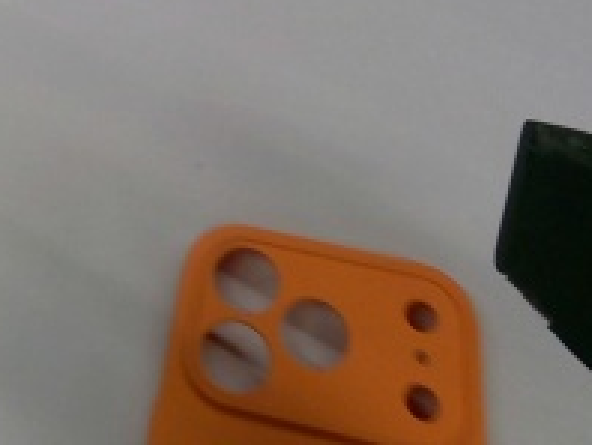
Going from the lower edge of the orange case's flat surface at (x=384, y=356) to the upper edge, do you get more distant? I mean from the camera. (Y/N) Y
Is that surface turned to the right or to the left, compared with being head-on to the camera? To the right.
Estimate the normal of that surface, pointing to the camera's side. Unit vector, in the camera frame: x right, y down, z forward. (0.23, -0.38, -0.90)
